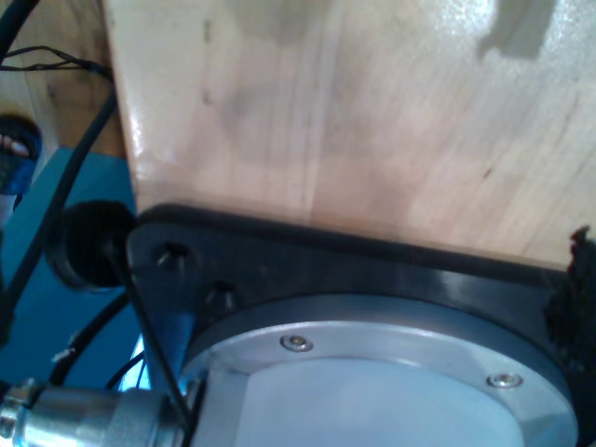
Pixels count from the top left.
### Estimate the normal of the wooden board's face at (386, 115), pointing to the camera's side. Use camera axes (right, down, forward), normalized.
x=-0.12, y=0.73, z=-0.68

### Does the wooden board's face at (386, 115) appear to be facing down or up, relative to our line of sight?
down

